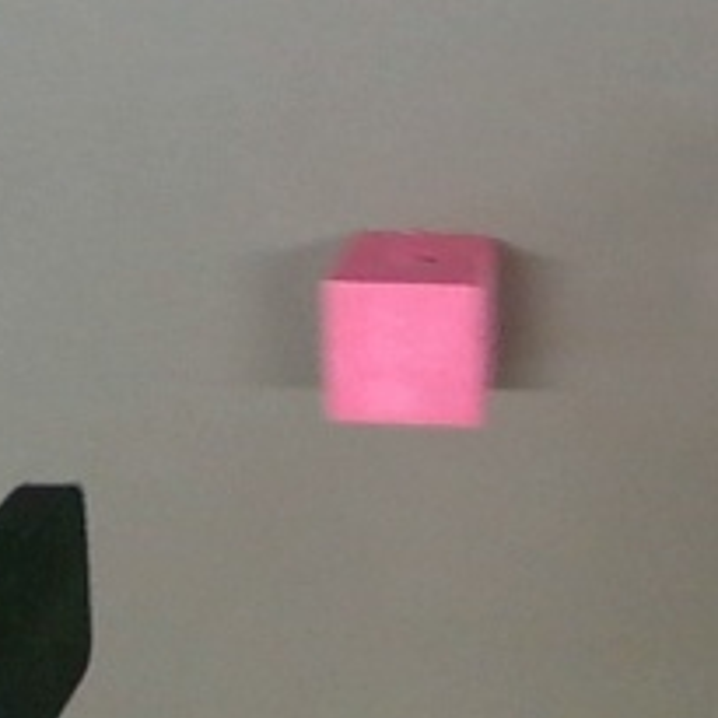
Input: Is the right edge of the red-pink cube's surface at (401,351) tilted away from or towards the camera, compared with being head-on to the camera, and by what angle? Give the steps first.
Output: Normal (right, down, forward): [-0.17, 0.41, -0.90]
Result: towards by 9 degrees
